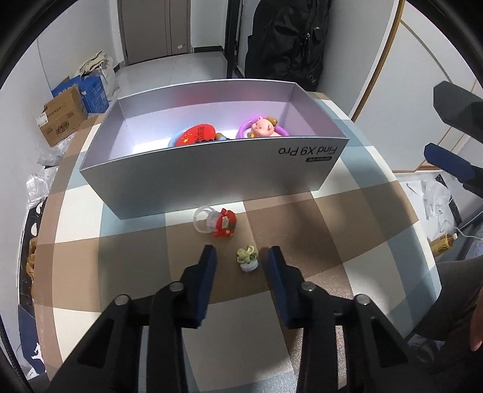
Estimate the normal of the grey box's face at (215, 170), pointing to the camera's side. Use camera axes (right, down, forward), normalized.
x=0.21, y=0.81, z=-0.54

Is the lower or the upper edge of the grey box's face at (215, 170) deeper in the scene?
the lower edge

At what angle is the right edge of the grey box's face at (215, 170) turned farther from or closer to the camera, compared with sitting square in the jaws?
12 degrees farther from the camera

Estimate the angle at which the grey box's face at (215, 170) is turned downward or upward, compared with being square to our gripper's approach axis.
44 degrees downward

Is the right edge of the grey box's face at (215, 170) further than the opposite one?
yes

